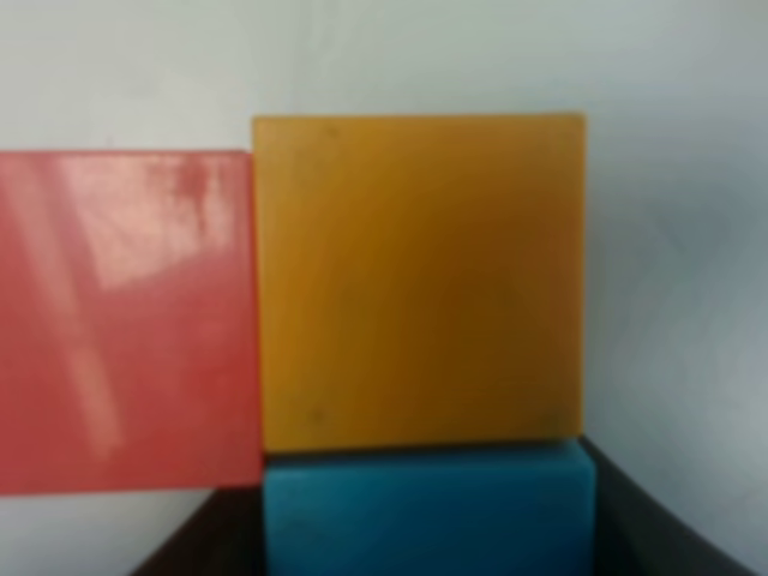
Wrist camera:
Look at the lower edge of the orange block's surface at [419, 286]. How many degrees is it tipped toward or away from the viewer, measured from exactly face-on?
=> away by 2°
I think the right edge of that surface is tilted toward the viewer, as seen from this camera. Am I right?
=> no
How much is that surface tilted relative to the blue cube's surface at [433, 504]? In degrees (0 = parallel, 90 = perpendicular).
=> 4°
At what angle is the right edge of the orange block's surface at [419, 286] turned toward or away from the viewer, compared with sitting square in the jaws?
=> away by 5°
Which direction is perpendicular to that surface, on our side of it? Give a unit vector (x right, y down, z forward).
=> x=0.09, y=0.04, z=-0.99
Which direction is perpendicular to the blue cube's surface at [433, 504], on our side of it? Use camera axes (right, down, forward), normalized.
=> x=0.07, y=0.12, z=-0.99
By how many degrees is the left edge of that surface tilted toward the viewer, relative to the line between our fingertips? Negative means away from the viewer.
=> 4
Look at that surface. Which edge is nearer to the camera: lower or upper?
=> upper
